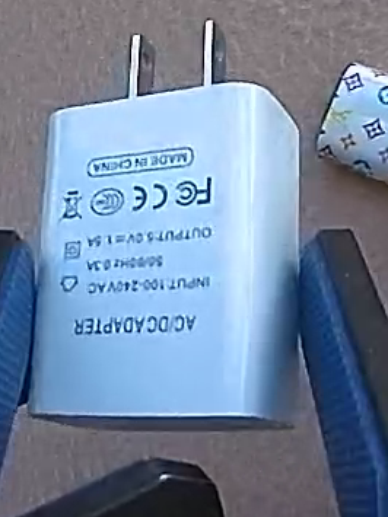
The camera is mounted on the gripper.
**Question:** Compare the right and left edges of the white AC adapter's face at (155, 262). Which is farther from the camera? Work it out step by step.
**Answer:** Normal (right, down, forward): [-0.33, -0.22, -0.92]
Result: Left.

